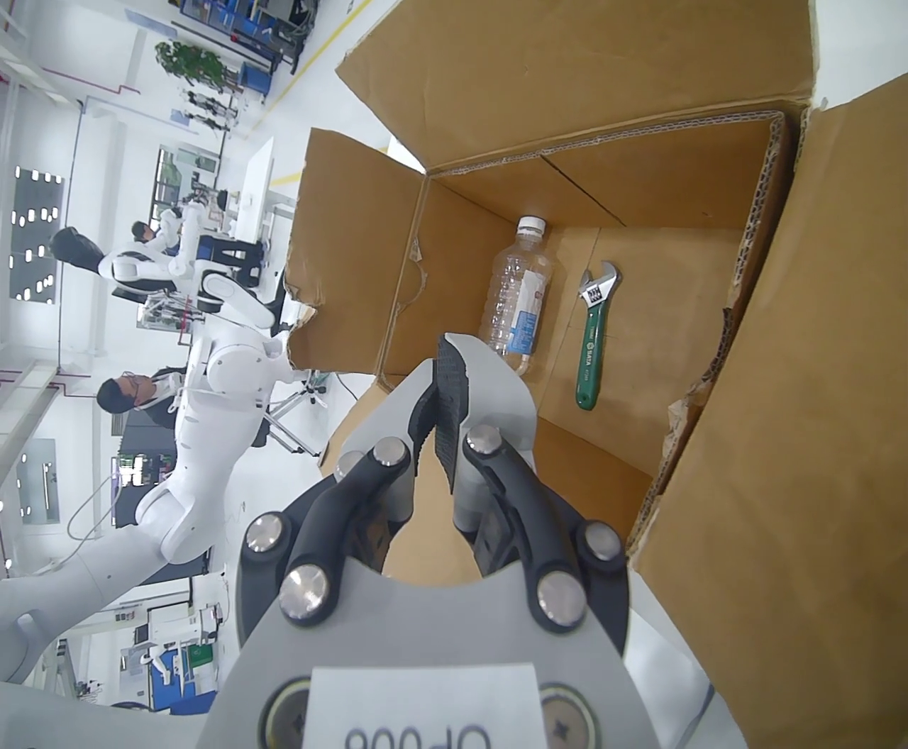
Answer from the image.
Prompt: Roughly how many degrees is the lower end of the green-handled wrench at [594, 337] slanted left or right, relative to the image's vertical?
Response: left by 6°

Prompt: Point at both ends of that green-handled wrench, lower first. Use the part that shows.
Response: [585, 411] and [602, 261]

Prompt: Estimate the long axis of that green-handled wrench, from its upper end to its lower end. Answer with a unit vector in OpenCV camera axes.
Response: [-0.11, 0.99, 0.05]

